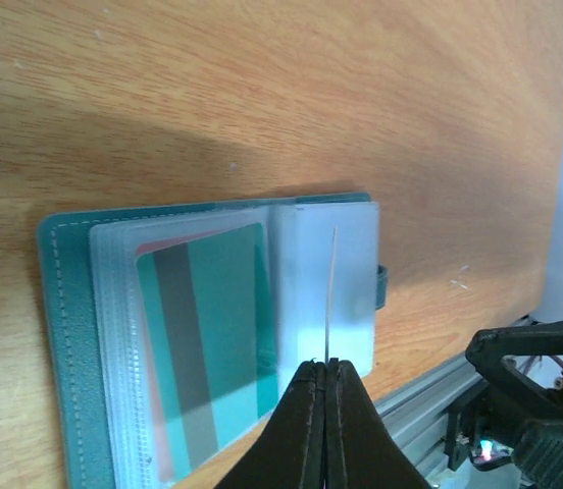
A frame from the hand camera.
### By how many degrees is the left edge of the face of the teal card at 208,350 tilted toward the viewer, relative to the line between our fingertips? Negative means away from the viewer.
51

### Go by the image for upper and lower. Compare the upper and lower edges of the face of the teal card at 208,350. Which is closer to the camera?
Upper

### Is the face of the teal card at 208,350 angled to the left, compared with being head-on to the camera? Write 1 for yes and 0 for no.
0

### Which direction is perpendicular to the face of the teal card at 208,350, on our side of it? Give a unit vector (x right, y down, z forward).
(0.70, 0.13, -0.71)

